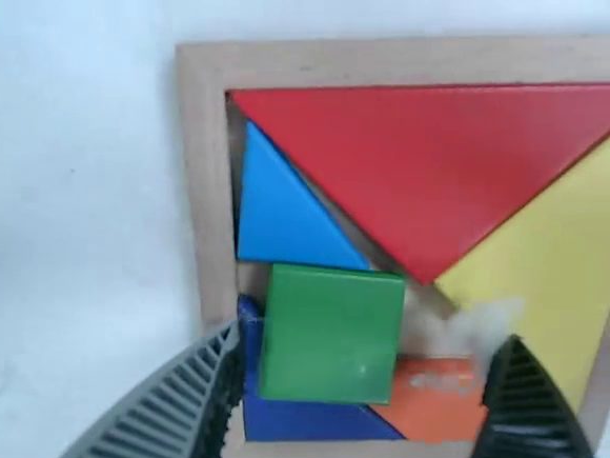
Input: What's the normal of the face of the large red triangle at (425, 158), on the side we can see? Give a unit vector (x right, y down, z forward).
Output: [0.05, 0.32, -0.95]
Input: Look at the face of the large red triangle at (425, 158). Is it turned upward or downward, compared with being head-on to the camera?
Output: down
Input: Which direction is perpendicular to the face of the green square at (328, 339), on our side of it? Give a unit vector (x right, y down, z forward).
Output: [0.09, 0.12, -0.99]
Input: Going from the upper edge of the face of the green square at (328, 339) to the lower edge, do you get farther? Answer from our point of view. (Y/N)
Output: Y
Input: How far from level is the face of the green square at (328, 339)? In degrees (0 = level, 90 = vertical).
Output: 13°
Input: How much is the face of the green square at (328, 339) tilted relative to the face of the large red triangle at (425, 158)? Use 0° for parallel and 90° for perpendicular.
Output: 12°
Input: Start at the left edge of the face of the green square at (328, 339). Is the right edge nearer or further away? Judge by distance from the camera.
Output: further away
